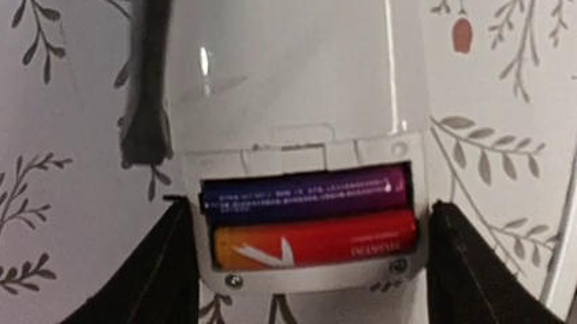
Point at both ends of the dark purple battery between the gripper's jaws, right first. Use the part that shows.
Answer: x=409, y=185 and x=200, y=204
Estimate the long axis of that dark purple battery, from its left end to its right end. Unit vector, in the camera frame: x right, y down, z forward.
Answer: (1.00, -0.09, -0.04)
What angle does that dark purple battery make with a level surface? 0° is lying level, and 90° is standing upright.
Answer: 1°
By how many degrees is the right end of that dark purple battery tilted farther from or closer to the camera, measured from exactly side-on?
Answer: 1° closer to the camera
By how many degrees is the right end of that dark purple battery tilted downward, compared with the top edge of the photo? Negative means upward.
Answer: -5
